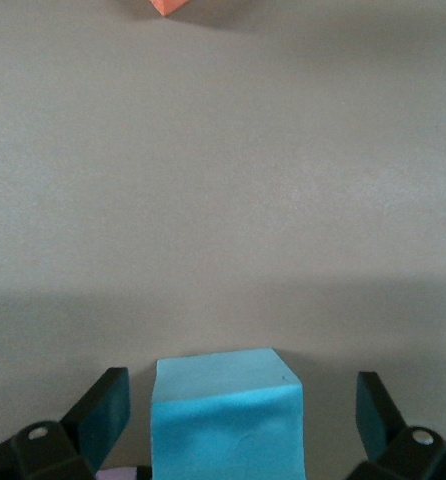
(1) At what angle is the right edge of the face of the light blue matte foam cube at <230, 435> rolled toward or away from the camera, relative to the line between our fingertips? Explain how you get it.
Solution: Normal (right, down, forward): (0.15, -0.02, -0.99)
Line between the fingertips: (0.99, -0.02, -0.12)
Result: 15° away
